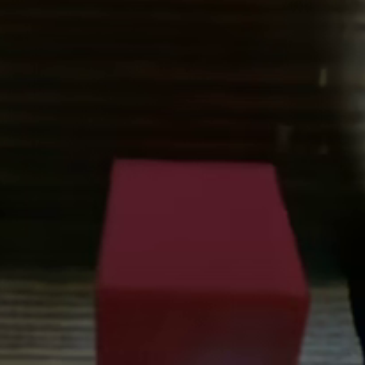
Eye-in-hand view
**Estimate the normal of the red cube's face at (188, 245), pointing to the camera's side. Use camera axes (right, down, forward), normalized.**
[0.04, -0.79, -0.61]

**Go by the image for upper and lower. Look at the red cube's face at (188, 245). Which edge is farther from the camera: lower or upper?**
upper

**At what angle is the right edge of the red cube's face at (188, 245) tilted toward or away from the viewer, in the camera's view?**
away by 4°

